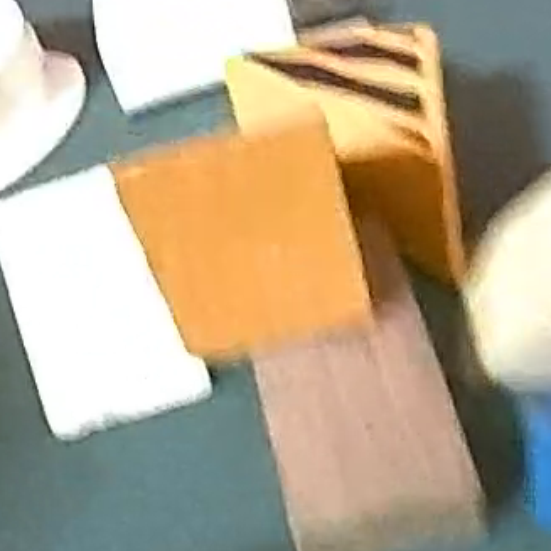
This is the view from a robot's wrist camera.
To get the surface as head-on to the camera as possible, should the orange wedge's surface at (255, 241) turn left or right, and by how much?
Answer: turn it left by 6°
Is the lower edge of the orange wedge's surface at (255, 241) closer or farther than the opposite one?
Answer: farther
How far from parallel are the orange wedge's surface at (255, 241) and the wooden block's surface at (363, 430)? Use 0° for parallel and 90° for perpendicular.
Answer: 84°
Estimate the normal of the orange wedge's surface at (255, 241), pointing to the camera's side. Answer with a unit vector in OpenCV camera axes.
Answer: x=0.09, y=0.66, z=-0.75
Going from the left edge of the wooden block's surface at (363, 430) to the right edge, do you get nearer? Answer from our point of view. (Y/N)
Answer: Y
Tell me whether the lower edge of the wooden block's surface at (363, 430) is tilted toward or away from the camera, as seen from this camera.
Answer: toward the camera
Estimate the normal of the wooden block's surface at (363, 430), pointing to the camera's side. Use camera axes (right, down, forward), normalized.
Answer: x=-0.22, y=-0.64, z=-0.74
